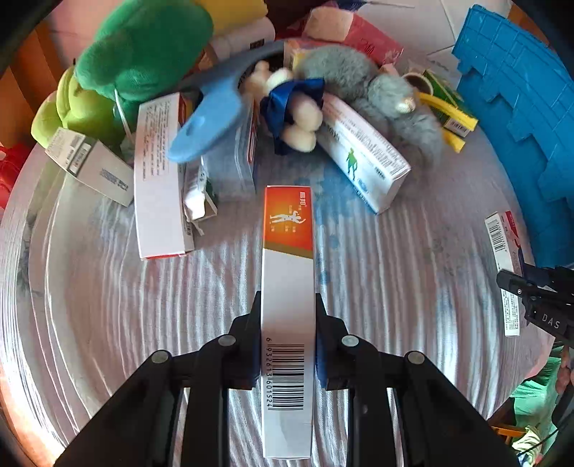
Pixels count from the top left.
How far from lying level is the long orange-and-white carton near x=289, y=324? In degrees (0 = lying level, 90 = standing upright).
5°

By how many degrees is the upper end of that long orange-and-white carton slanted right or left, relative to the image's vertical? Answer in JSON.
{"direction": "none", "degrees": 0}

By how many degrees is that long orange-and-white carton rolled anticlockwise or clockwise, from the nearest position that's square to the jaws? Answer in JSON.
{"direction": "none", "degrees": 0}

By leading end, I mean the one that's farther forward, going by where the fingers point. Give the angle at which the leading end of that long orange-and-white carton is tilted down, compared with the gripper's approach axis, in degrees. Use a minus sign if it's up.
-59

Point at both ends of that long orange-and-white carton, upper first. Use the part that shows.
x=289, y=185 and x=287, y=459

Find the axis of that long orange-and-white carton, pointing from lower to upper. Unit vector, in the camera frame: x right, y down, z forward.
x=0.00, y=-0.95, z=0.31

